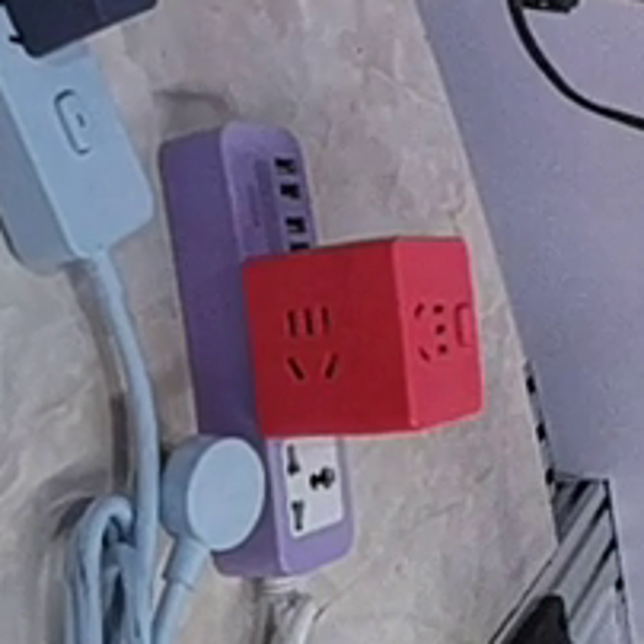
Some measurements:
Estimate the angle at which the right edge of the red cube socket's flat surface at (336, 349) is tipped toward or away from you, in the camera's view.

Toward me by 31°

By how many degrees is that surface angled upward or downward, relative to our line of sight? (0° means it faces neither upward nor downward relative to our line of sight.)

Downward by 5°

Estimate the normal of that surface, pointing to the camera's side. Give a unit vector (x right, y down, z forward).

(-0.53, 0.07, -0.85)

